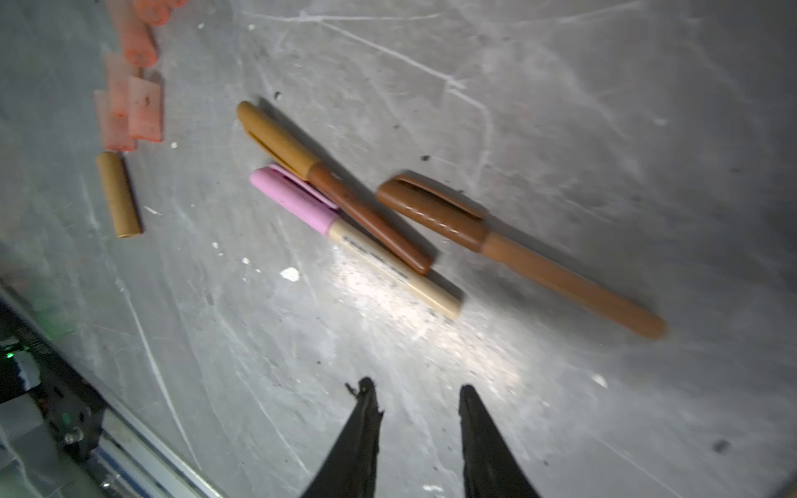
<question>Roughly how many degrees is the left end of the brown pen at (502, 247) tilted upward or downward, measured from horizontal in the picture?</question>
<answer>up by 29 degrees</answer>
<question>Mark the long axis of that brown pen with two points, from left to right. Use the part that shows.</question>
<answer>(381, 181) and (662, 335)</answer>
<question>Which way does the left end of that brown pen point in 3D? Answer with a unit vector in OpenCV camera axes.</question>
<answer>(-0.85, -0.48, 0.23)</answer>
